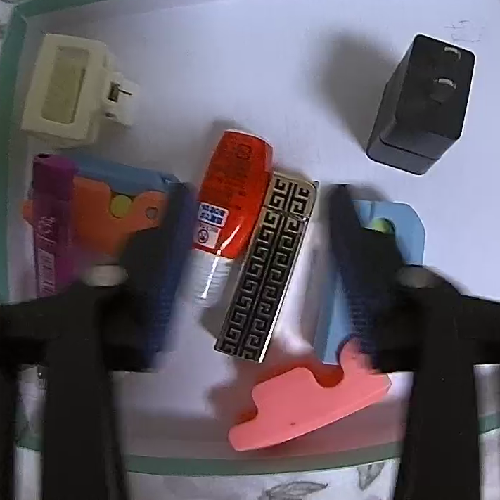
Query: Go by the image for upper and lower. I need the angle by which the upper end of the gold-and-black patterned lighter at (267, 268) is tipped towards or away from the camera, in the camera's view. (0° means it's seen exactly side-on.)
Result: Towards the camera by 4°
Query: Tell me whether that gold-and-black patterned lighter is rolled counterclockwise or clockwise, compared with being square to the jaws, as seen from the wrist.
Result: Clockwise
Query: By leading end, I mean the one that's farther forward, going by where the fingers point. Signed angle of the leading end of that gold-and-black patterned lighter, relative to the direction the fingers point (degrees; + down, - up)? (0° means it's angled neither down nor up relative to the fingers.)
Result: -54
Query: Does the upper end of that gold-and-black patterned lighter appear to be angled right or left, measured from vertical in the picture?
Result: Right
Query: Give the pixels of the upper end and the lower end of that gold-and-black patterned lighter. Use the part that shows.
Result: (296, 176) and (237, 357)
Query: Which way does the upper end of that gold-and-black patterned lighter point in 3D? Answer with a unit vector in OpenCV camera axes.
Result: (0.30, -0.95, -0.03)
